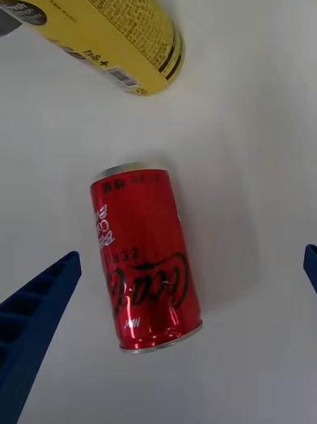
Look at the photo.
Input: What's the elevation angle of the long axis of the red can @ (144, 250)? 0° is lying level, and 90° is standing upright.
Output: 2 degrees
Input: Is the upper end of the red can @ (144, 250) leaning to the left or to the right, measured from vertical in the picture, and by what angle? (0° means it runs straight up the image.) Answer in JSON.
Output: {"direction": "left", "degrees": 9}
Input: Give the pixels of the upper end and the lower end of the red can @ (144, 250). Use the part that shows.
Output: (130, 163) and (160, 348)
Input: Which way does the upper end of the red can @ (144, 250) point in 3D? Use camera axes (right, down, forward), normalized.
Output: x=-0.18, y=-0.98, z=0.11
